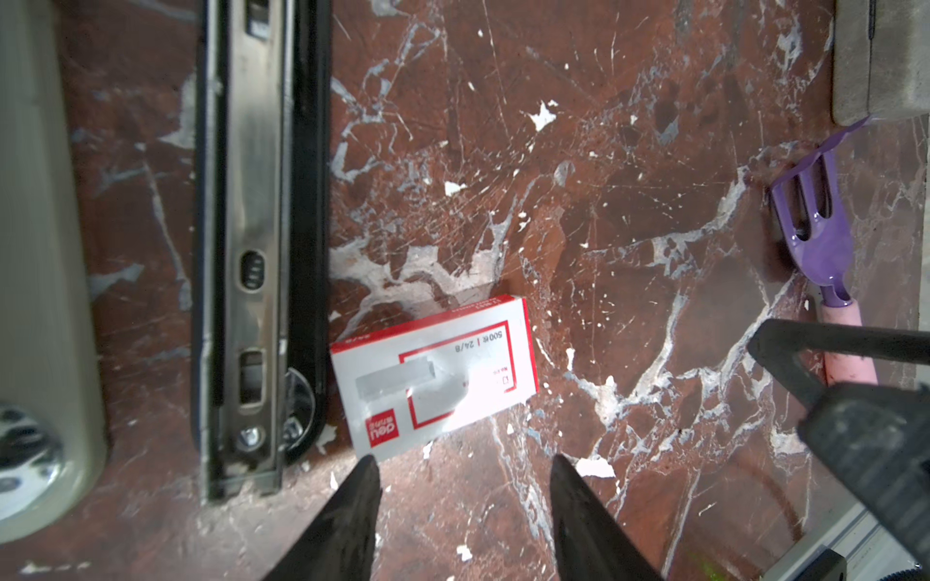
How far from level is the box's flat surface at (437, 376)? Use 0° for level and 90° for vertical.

1 degree

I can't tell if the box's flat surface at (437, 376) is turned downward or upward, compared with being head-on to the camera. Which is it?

down

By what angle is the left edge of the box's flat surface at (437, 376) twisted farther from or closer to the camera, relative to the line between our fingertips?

21 degrees closer

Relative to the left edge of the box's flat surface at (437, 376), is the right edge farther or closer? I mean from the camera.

farther

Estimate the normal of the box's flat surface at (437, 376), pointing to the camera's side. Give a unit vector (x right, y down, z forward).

[0.37, 0.11, -0.92]

